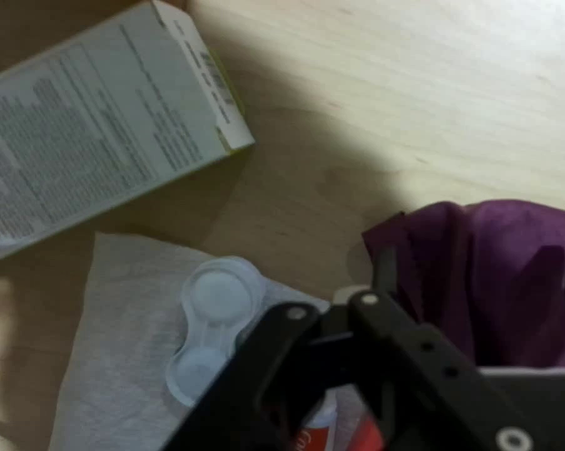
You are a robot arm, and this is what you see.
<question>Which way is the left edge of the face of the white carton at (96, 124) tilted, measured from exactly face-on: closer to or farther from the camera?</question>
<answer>Farther from the camera.</answer>
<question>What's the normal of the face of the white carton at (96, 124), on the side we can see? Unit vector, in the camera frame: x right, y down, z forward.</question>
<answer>[-0.22, 0.26, -0.94]</answer>
